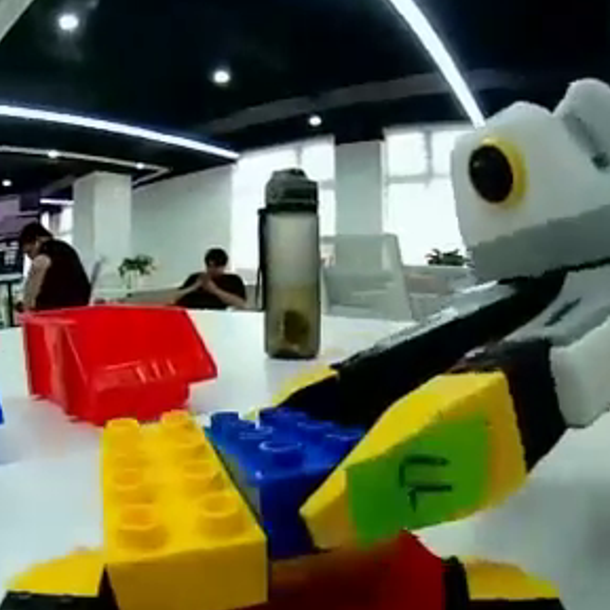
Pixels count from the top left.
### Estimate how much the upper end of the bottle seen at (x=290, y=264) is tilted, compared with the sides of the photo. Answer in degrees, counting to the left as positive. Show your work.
Ends: upper (x=288, y=169); lower (x=292, y=359)
Result: 1

